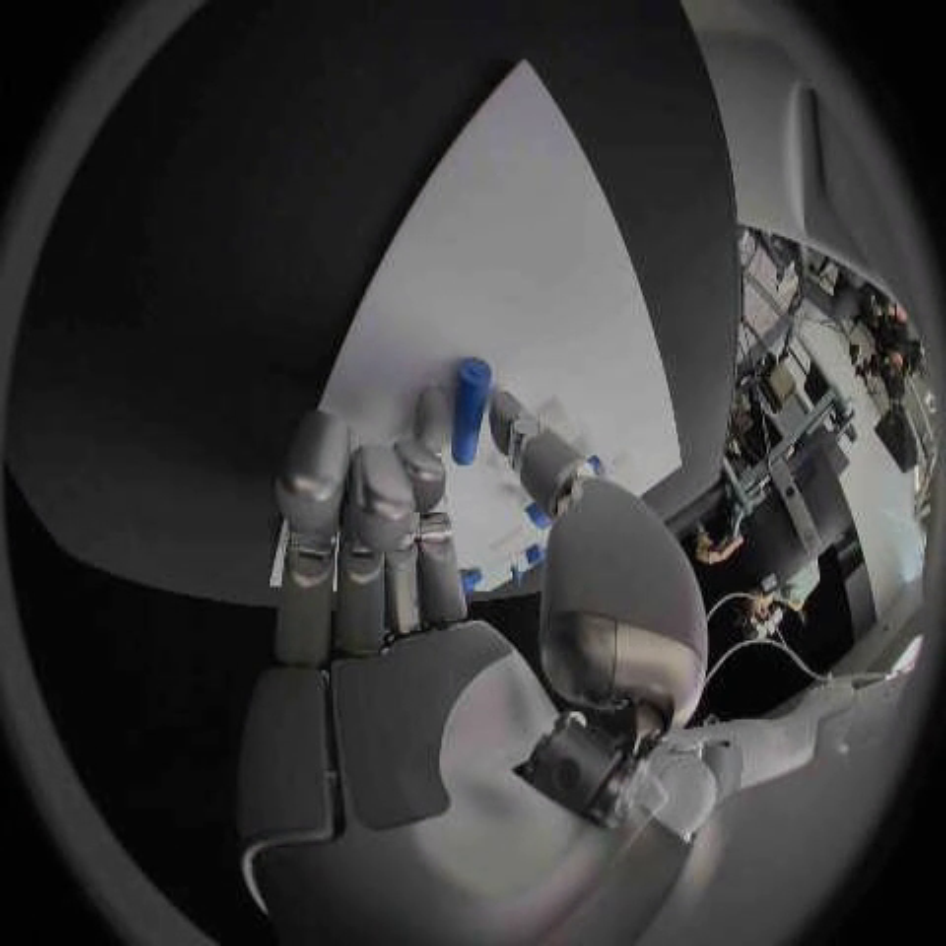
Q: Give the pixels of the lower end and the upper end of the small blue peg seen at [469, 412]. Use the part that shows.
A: [462, 465] and [477, 357]
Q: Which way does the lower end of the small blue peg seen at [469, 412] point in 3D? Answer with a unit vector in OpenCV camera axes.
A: (-0.14, 0.57, 0.81)
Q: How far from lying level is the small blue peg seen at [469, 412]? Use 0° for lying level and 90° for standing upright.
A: 3 deg
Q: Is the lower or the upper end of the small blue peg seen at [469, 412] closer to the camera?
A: upper
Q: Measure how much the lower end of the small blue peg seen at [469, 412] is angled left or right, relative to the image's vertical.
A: 8 deg left
